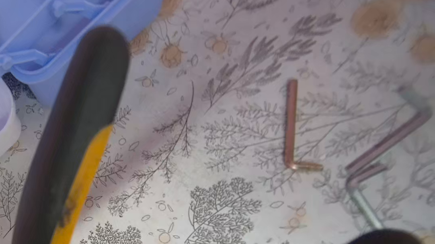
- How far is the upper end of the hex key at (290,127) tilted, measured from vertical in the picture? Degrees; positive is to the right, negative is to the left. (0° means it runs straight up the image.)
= 2
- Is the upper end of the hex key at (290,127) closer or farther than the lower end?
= farther
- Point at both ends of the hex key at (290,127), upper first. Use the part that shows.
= (292,79) and (288,173)
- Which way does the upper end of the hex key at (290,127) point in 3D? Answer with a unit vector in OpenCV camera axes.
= (-0.03, -0.95, 0.31)
